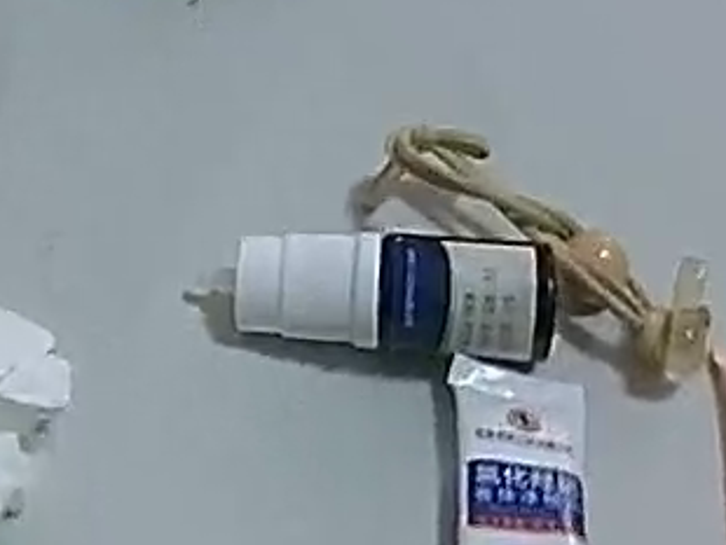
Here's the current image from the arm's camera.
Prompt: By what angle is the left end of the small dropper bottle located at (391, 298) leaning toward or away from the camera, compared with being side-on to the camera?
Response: 3 deg away

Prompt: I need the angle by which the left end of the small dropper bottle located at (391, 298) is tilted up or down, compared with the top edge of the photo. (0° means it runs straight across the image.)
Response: 5 deg up

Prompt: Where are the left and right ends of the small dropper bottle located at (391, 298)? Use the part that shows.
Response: (225, 285) and (555, 314)

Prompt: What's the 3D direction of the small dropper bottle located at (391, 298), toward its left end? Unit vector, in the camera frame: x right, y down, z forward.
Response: x=-1.00, y=-0.07, z=0.07

